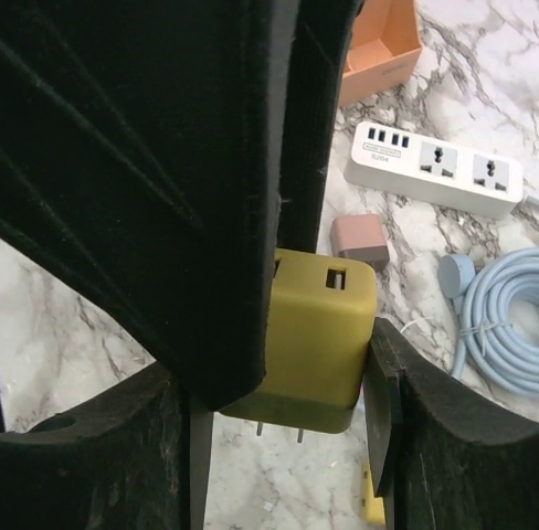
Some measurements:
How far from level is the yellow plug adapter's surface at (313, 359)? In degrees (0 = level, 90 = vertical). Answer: 46°
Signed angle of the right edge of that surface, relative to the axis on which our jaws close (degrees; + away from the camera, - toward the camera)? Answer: -3
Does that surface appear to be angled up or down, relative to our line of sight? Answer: down
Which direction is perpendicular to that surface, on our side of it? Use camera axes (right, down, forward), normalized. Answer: (-0.13, 0.38, -0.92)
